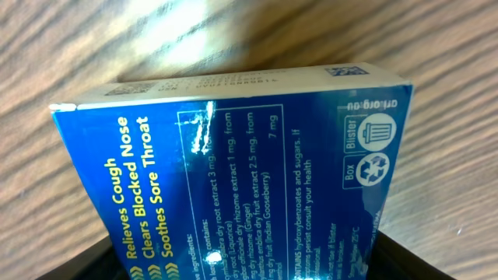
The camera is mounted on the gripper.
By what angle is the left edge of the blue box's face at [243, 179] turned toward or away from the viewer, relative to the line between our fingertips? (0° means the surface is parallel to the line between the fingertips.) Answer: away by 1°
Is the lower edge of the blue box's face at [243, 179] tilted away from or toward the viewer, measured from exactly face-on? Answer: away
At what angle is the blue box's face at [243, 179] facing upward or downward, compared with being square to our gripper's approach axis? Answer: up by 4°
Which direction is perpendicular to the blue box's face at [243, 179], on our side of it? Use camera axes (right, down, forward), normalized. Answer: x=-0.01, y=0.35, z=-0.94
